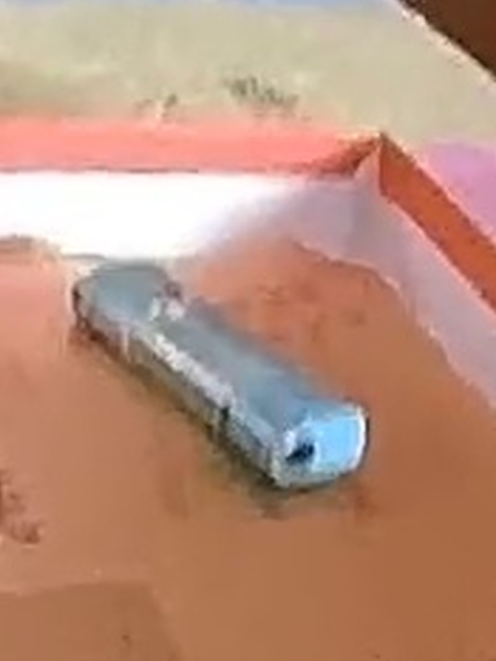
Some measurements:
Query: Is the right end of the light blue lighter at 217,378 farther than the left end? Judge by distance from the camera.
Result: No.
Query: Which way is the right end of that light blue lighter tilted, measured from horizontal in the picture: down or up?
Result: Down.
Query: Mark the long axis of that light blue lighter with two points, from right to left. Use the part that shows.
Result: 350,484 and 82,274
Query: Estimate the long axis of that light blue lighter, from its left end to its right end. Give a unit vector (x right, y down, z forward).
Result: x=0.60, y=0.44, z=-0.66
